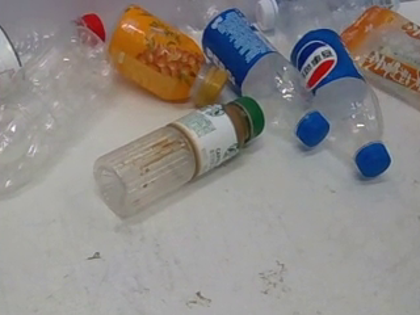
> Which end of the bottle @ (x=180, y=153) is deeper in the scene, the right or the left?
The right end
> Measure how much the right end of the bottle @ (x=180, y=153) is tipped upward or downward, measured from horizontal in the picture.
27 degrees upward
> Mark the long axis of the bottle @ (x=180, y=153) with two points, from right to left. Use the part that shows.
(x=262, y=111) and (x=100, y=194)
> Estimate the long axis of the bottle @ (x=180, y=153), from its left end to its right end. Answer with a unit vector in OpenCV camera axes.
x=0.76, y=-0.39, z=0.52
